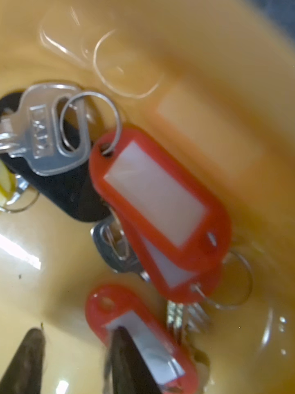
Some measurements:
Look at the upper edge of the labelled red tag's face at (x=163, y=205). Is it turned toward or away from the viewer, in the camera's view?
Toward the viewer.
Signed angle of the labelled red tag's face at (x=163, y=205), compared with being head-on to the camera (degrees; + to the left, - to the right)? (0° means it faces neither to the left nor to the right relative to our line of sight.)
-16
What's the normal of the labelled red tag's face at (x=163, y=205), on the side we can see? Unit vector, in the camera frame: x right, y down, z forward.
x=0.22, y=0.11, z=-0.97
